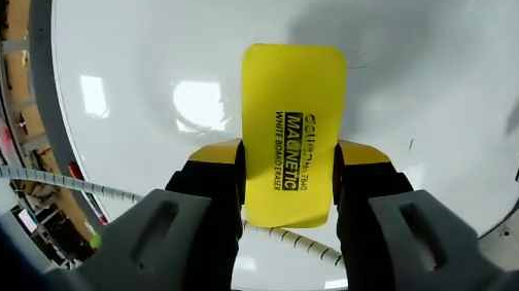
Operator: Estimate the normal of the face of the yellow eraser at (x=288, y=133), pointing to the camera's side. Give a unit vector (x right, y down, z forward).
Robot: (-0.15, 0.38, -0.91)
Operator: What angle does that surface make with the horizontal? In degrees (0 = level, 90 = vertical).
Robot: 7°.
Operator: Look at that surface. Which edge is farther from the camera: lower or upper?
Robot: Lower.
